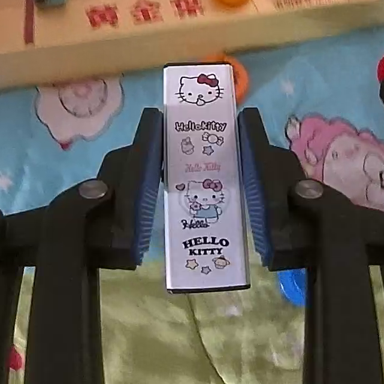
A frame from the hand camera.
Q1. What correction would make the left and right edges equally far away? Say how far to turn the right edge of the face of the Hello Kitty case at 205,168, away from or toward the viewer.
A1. turn it toward the viewer by 3 degrees

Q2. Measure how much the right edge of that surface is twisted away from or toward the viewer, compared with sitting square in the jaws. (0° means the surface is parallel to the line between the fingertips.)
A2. away from the viewer by 2 degrees

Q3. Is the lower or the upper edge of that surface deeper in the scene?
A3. the upper edge

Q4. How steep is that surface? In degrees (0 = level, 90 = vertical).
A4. 12 degrees

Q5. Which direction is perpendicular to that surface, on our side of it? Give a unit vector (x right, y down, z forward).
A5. x=0.02, y=-0.12, z=-0.99

